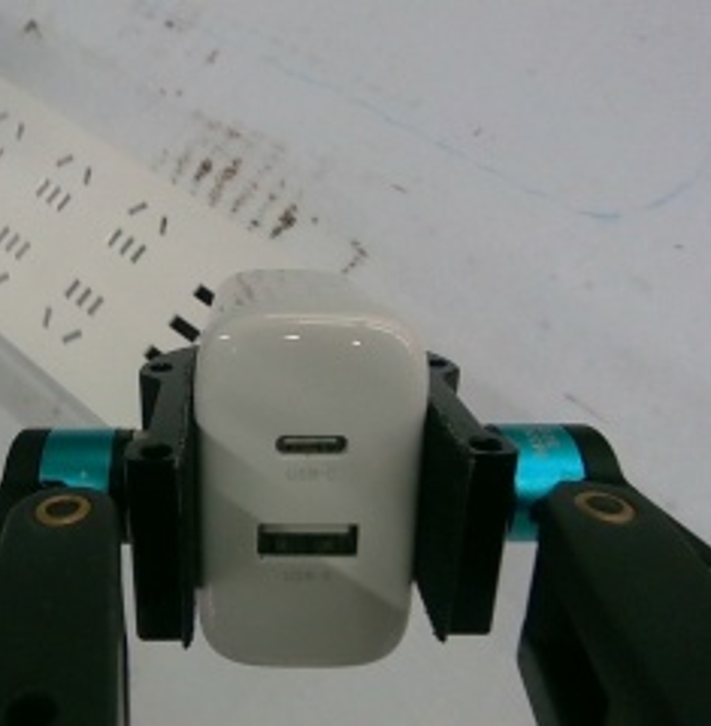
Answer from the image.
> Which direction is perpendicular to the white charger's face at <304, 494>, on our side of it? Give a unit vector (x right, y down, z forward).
[0.17, 0.24, -0.96]
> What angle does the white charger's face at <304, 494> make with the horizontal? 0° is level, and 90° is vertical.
33°
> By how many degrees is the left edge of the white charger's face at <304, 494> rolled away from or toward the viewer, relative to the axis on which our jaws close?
1° away
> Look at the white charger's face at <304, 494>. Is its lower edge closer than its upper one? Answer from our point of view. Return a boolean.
False
